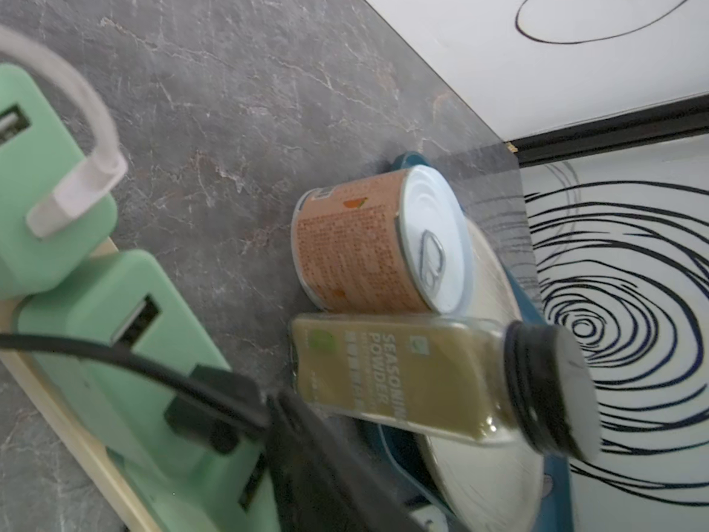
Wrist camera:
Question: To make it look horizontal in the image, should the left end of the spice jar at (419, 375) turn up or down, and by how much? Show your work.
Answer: Ends: left (291, 357); right (597, 399)
Result: turn it 8 deg down

